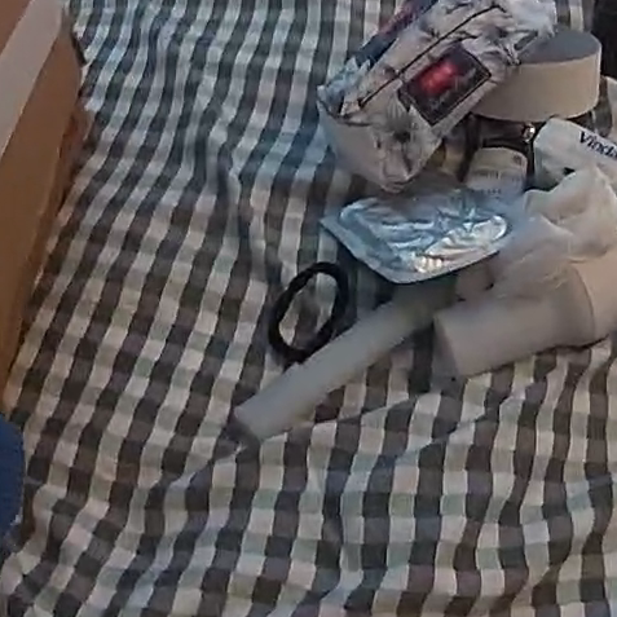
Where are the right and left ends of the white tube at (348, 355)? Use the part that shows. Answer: (453, 278) and (242, 431)
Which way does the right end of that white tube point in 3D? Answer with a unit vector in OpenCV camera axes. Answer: [0.80, -0.56, 0.22]
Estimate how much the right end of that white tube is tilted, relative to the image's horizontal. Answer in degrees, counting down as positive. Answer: -36
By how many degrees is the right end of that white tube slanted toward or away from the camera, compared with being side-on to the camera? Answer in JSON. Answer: {"direction": "away", "degrees": 13}
